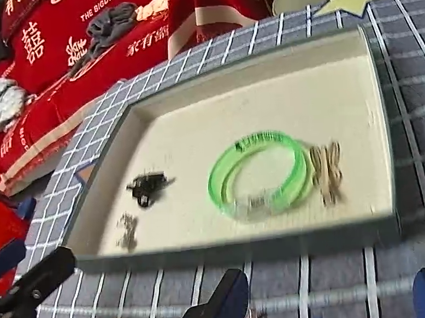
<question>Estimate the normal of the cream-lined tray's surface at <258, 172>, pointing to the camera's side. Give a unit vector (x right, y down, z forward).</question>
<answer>(-0.51, -0.64, -0.58)</answer>
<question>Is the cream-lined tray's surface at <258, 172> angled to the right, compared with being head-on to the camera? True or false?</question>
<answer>false</answer>
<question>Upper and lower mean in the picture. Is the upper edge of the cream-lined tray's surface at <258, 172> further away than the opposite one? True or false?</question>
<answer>true</answer>
